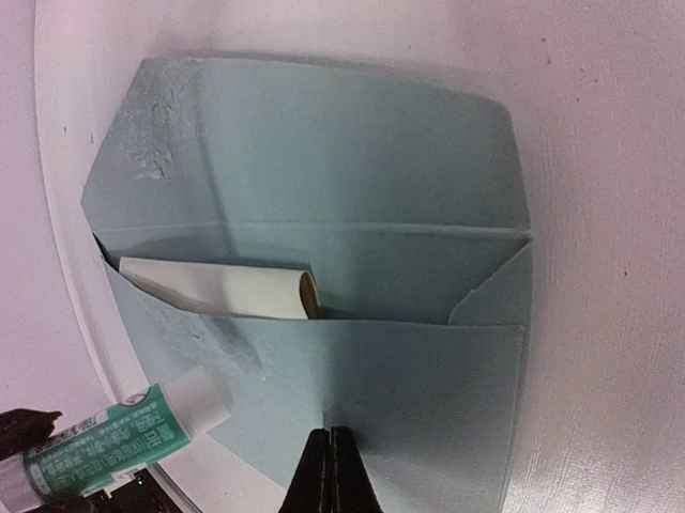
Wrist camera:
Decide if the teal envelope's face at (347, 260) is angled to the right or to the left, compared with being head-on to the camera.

left

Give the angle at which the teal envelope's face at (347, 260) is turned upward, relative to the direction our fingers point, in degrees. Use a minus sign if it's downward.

7

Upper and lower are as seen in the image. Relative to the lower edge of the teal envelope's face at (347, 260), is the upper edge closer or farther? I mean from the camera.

closer

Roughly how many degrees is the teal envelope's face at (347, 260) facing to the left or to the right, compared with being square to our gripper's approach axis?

left by 40 deg

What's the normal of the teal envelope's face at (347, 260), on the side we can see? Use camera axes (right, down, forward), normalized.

(-0.62, 0.26, -0.74)

